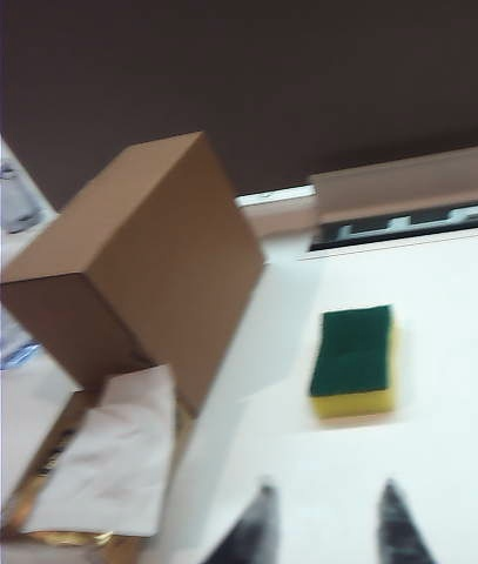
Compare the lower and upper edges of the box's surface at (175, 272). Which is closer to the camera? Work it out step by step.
Normal (right, down, forward): (0.86, -0.14, -0.49)
Result: lower
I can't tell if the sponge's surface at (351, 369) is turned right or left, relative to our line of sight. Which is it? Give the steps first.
Normal (right, down, forward): (-0.36, -0.77, -0.52)
Result: left
